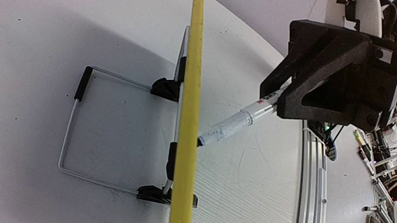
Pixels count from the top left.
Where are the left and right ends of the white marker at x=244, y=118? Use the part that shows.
x=198, y=144 and x=289, y=90

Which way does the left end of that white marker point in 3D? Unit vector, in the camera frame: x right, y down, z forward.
(-0.83, 0.44, -0.34)

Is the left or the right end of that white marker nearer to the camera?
Left.

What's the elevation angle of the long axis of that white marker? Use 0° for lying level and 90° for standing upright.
24 degrees.

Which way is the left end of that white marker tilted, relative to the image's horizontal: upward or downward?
Down.

